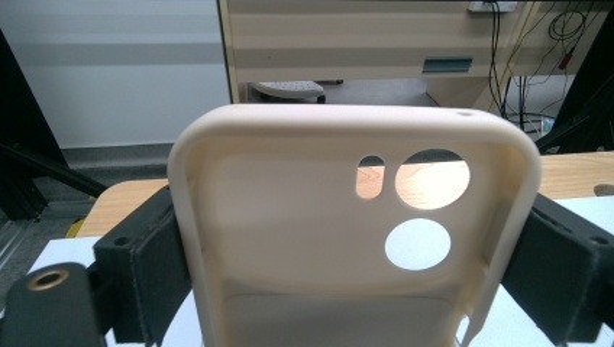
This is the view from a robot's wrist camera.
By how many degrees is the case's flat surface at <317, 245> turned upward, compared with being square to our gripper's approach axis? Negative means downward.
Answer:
-9
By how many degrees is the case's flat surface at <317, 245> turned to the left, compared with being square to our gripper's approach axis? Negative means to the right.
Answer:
-1
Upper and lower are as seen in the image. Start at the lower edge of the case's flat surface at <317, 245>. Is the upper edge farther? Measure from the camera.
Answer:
No
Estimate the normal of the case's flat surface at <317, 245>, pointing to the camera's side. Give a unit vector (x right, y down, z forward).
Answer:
(0.02, 0.44, -0.90)
